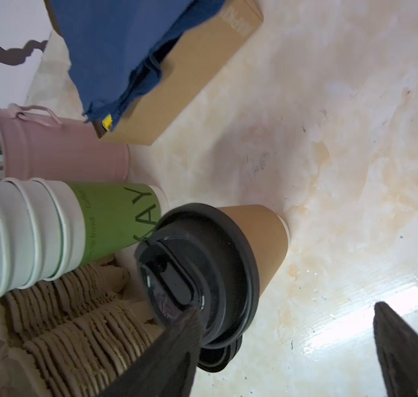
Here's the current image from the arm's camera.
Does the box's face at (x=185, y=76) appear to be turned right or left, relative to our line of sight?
Right
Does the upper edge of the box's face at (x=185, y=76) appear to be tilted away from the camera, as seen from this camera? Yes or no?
No
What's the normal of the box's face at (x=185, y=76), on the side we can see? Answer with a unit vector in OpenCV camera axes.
x=0.44, y=0.87, z=-0.21
